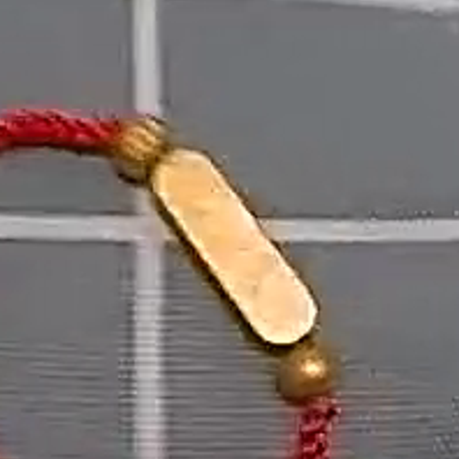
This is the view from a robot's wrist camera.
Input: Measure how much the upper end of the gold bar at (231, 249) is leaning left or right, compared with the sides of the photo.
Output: Left by 37 deg.
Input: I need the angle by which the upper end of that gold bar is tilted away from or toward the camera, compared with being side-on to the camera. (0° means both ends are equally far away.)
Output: Away by 12 deg.
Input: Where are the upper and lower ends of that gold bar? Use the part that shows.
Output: (161, 154) and (301, 344)
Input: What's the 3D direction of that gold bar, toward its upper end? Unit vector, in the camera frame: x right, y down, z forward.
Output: (-0.58, -0.78, 0.21)
